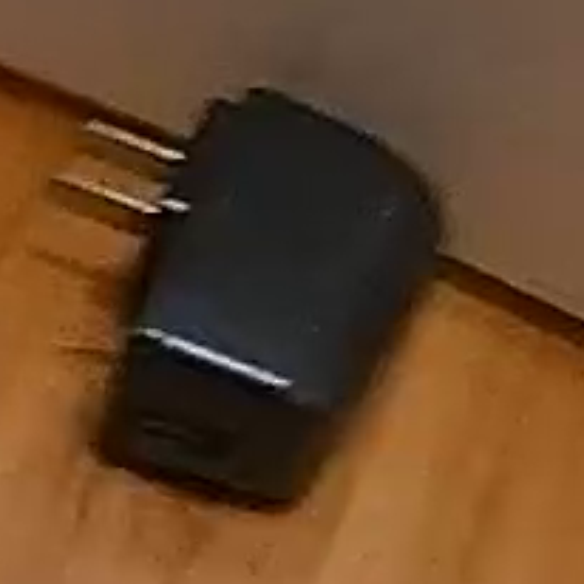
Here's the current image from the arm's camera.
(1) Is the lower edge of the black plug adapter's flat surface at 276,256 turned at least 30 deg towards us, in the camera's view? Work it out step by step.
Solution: Normal (right, down, forward): x=0.31, y=-0.62, z=-0.72
Result: yes
